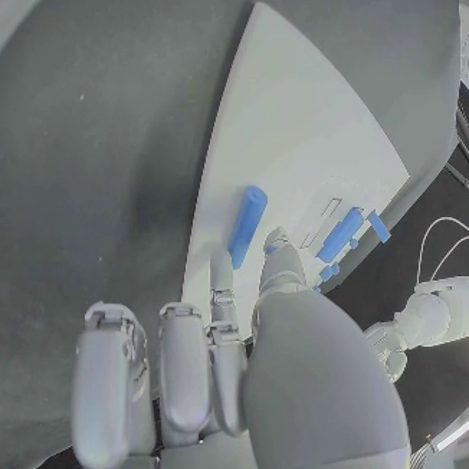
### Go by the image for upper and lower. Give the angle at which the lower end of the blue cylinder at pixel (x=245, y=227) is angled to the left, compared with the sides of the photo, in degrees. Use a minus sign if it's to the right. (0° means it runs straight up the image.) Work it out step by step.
Ends: lower (x=231, y=266); upper (x=259, y=188)
Result: 20

